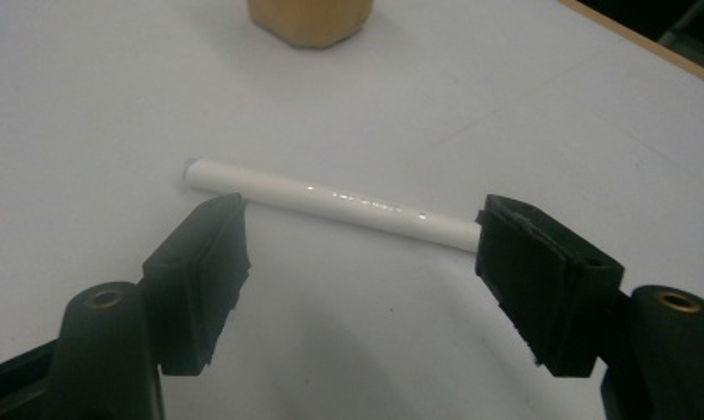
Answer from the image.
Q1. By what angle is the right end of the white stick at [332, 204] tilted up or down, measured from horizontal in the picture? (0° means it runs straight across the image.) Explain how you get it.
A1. Ends: right [478, 238]; left [185, 169]
Result: Down by 13°

